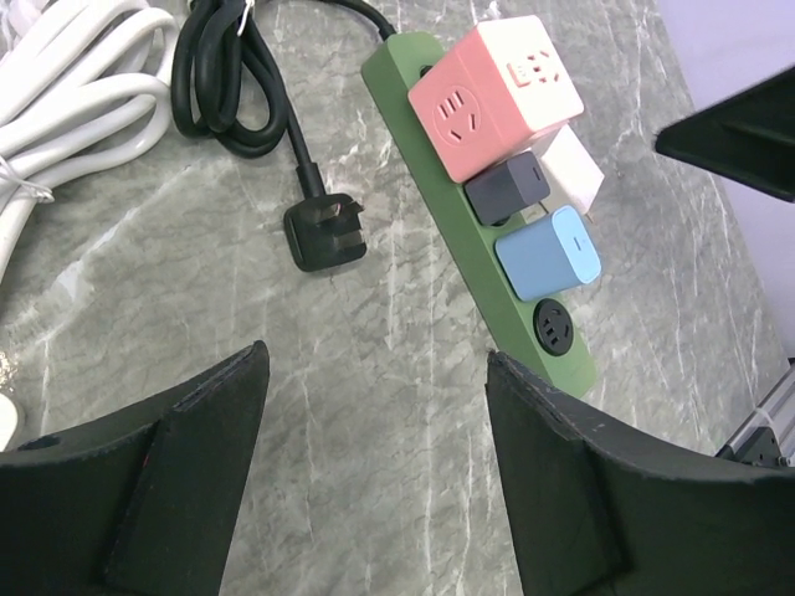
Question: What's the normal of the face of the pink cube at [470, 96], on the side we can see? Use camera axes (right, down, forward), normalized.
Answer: [-0.68, 0.41, -0.61]

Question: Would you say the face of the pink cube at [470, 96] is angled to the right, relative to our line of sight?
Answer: no

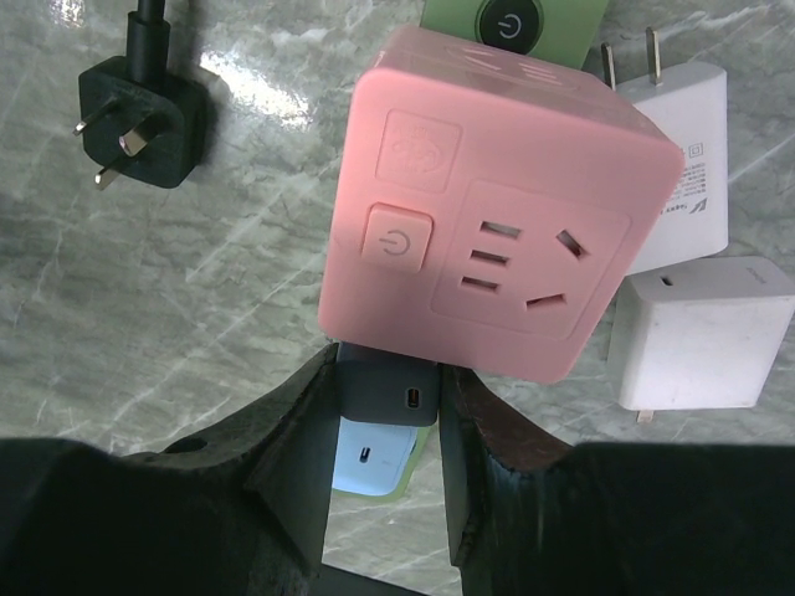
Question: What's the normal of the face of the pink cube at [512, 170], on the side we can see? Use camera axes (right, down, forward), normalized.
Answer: [-0.09, 0.56, -0.83]

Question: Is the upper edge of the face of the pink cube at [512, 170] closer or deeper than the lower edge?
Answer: closer

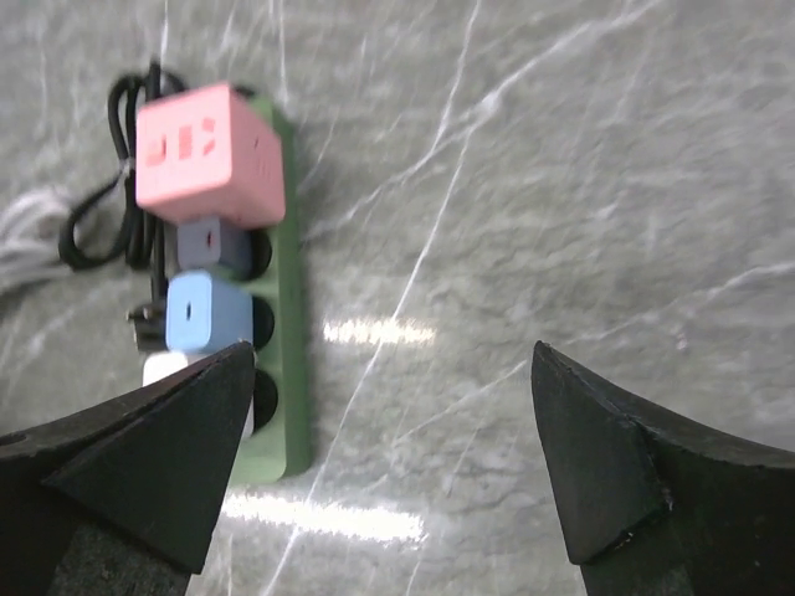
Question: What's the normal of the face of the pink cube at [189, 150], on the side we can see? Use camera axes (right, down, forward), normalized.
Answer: [-0.27, -0.20, -0.94]

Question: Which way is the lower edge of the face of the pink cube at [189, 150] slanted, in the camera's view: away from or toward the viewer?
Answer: toward the viewer

